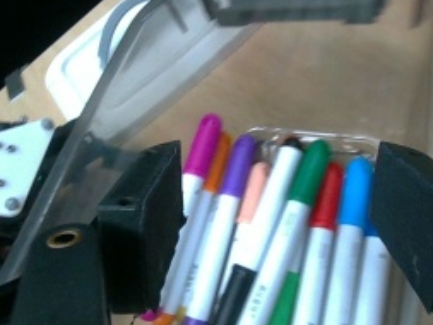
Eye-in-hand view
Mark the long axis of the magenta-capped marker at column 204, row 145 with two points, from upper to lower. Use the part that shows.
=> column 215, row 114 and column 193, row 176
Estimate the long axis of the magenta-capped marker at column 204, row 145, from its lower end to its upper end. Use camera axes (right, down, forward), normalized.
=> (0.30, -0.91, 0.27)
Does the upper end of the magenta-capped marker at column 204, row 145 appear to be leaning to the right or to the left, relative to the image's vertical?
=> right
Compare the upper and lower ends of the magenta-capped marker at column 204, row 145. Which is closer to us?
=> lower
